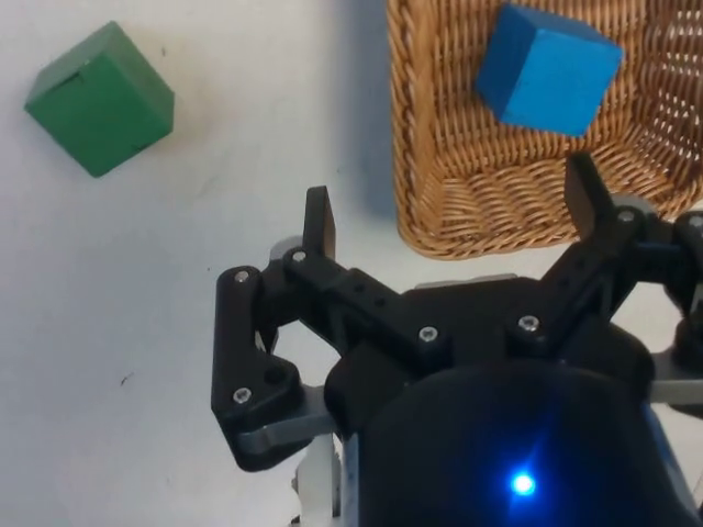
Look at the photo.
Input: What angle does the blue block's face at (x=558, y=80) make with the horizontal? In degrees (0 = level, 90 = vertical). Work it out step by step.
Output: Normal (right, down, forward): x=0.14, y=0.58, z=-0.80
Up: x=0.17, y=0.58, z=-0.80
Result: 2 degrees
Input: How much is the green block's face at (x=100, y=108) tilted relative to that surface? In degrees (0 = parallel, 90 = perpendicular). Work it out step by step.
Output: Normal (right, down, forward): x=0.16, y=0.58, z=-0.80
Other normal: x=0.14, y=0.58, z=-0.80
Result: 1 degree
